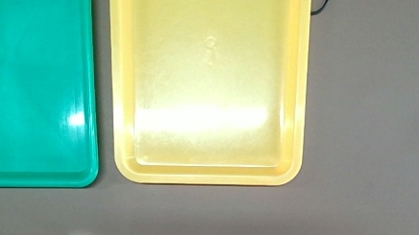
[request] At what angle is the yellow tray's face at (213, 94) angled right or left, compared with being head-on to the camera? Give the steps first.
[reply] Normal (right, down, forward): (0.01, -0.11, -0.99)
Result: 1 degree right
